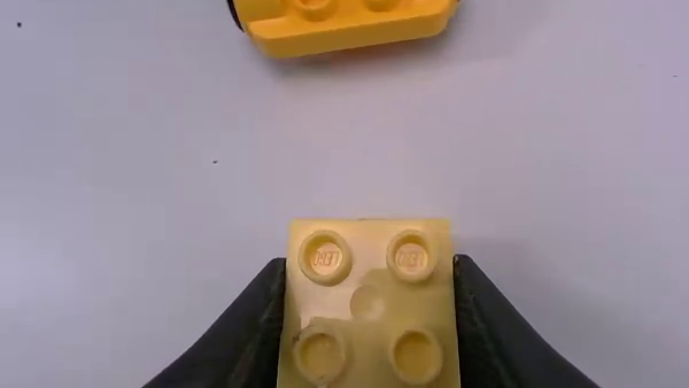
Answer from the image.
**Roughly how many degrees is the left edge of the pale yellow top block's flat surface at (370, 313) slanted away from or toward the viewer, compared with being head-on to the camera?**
1 deg away

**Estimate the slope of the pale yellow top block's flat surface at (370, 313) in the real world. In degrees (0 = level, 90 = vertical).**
7 deg

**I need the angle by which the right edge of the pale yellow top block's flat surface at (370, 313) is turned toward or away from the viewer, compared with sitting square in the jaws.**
0 deg

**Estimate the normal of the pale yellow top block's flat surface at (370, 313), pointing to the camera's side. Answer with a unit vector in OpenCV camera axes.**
(-0.07, -0.19, -0.98)

